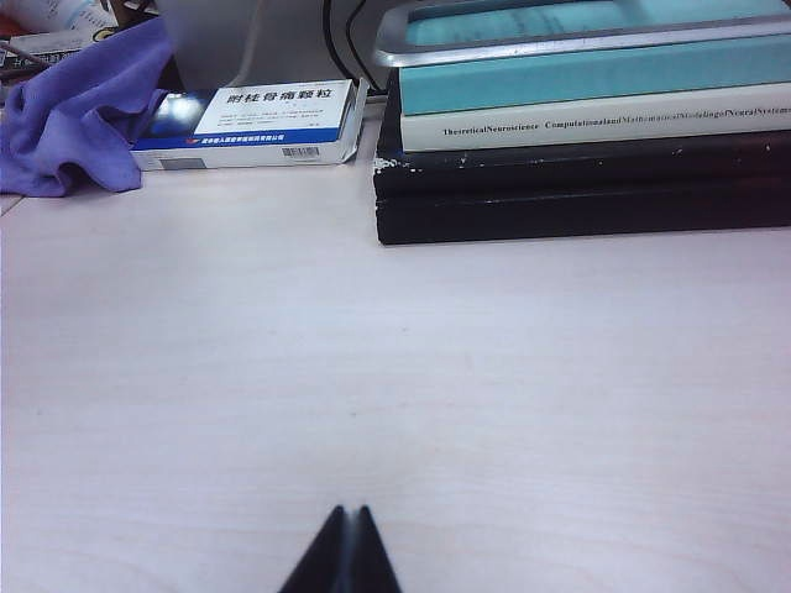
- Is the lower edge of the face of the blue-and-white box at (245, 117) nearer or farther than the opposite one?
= nearer
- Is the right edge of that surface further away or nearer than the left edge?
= nearer
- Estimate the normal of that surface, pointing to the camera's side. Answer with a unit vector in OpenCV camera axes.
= [-0.14, -0.62, -0.77]
